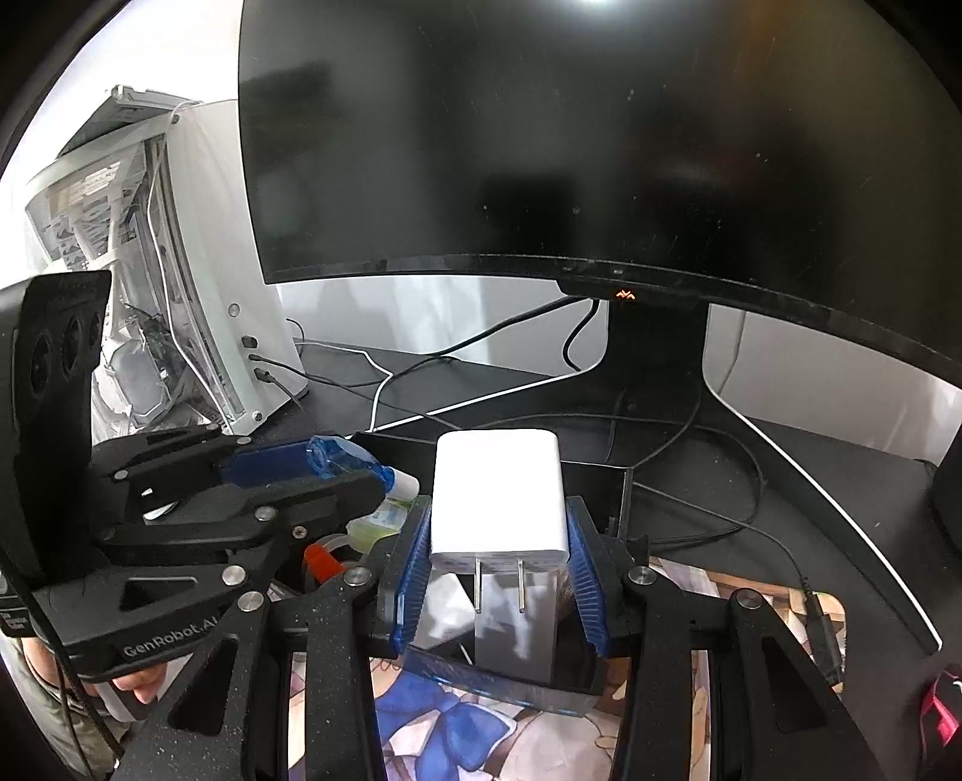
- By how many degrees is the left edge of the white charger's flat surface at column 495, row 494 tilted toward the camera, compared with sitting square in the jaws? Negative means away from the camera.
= -4
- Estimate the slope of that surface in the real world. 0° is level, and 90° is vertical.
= 15°
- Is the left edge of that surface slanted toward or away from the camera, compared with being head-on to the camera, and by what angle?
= 5° away
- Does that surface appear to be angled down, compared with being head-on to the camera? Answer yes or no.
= no
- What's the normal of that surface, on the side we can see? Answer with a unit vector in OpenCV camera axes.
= x=-0.11, y=-0.69, z=-0.72
